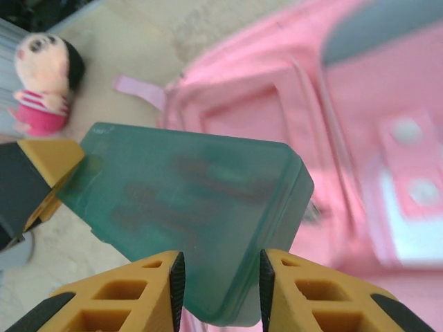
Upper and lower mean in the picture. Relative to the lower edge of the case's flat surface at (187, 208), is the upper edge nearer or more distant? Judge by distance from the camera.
More distant.

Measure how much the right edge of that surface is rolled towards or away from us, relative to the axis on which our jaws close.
33° towards.

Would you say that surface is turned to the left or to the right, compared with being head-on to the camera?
Left.

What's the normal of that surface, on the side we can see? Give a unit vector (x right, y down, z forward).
x=-0.55, y=-0.41, z=-0.73

